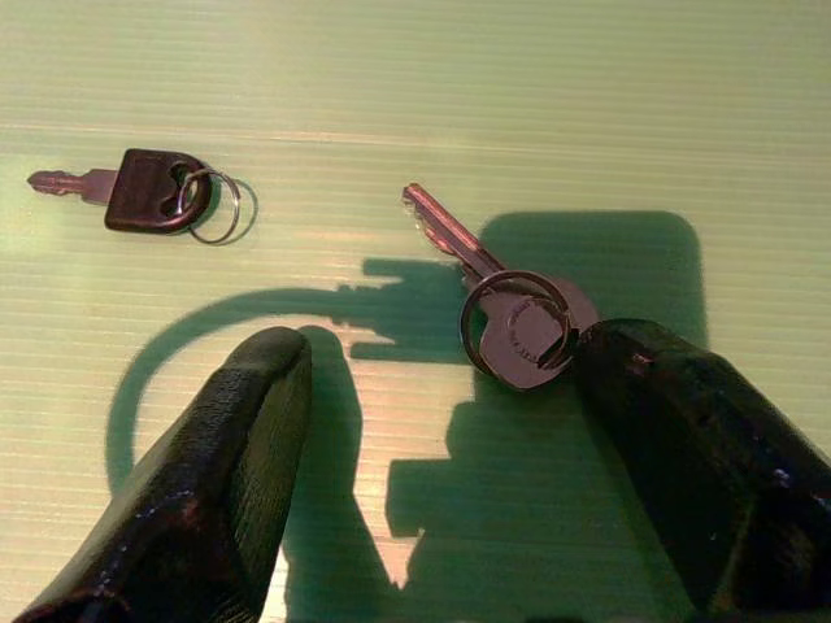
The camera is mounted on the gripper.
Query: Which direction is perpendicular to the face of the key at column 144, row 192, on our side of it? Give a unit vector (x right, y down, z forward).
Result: (0.05, -0.23, -0.97)
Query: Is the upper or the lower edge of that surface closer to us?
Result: the lower edge
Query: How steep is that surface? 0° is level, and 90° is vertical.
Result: 4 degrees
